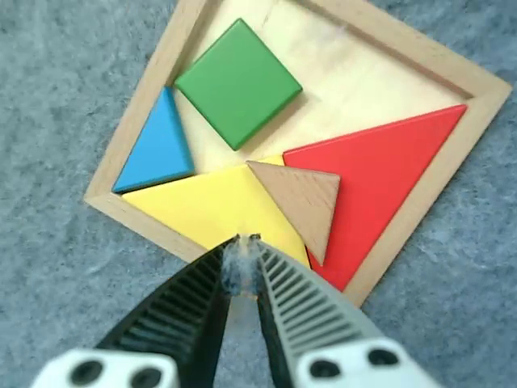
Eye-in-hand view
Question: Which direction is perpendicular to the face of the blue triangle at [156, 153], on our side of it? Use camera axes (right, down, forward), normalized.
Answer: (-0.13, 0.16, -0.98)

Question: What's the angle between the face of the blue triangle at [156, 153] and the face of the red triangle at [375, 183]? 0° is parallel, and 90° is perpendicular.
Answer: 2 degrees

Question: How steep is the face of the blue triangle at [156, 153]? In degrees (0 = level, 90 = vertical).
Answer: 1 degree

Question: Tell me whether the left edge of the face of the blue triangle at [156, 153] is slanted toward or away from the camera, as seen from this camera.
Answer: Away

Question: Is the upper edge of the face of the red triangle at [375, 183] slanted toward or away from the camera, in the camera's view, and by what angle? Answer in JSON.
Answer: {"direction": "toward", "degrees": 7}

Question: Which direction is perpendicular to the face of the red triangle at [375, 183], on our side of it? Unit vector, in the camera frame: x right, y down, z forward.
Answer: (-0.16, 0.15, -0.98)

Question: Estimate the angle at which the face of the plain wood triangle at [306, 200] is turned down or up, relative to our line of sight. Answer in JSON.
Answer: {"direction": "down", "degrees": 9}

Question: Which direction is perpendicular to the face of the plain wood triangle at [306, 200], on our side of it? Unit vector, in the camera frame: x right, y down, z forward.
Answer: (-0.17, 0.14, -0.98)

